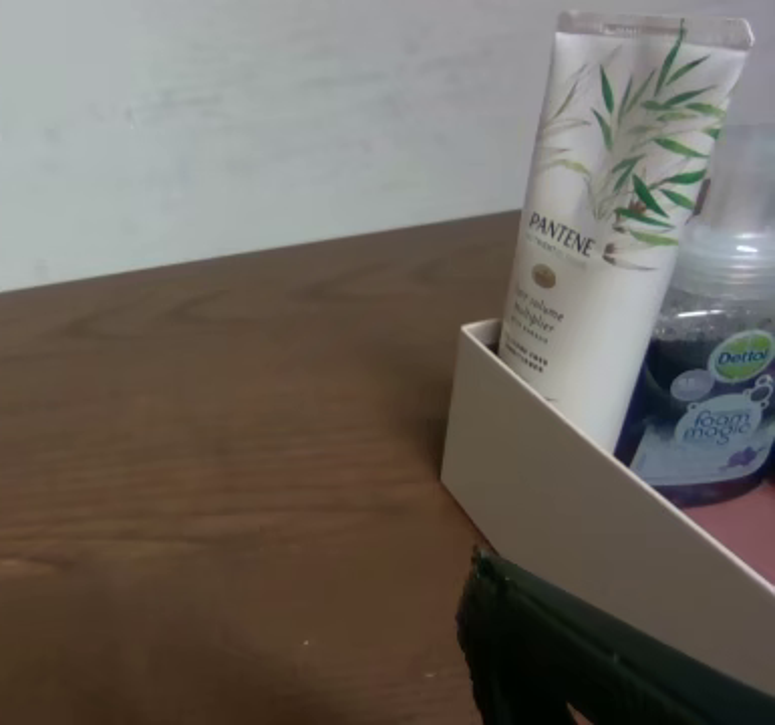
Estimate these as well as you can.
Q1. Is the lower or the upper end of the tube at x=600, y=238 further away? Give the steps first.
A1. Ends: upper x=660, y=3; lower x=550, y=437
Axis, lower to upper (right, down, forward): x=0.10, y=-0.90, z=-0.43
Result: Lower.

